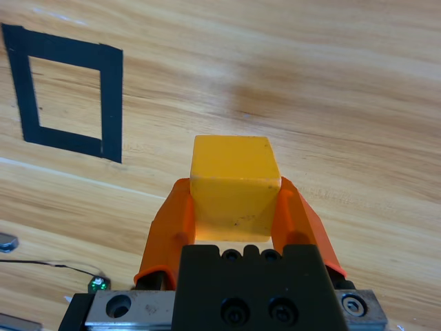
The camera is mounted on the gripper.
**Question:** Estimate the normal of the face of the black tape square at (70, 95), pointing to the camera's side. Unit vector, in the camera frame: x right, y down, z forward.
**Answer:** [-0.15, 0.45, -0.88]

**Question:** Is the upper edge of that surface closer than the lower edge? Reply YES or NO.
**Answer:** YES

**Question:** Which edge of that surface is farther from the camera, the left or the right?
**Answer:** The left edge.

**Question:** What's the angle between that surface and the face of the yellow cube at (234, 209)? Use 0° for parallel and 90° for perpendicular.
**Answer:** 9°.

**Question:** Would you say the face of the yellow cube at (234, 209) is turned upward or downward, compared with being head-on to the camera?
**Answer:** Downward.

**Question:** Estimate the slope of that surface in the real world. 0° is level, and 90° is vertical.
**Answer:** 9°.

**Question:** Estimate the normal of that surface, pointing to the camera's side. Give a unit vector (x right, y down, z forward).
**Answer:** [-0.02, 0.54, -0.84]

